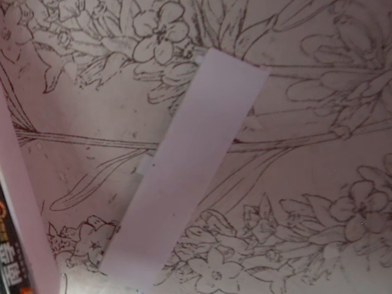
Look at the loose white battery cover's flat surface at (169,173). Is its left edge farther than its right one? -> No.
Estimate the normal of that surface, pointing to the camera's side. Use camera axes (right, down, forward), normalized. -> [0.35, 0.10, -0.93]
